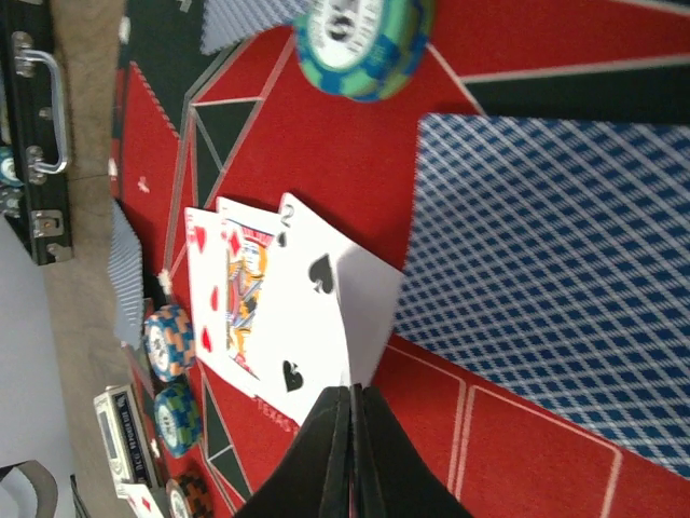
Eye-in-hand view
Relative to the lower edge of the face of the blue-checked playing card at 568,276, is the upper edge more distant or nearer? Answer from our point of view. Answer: Nearer
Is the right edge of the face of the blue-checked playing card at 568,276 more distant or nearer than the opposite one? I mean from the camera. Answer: Nearer
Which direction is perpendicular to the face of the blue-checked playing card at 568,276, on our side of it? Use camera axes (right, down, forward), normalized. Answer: x=-0.71, y=0.14, z=-0.69
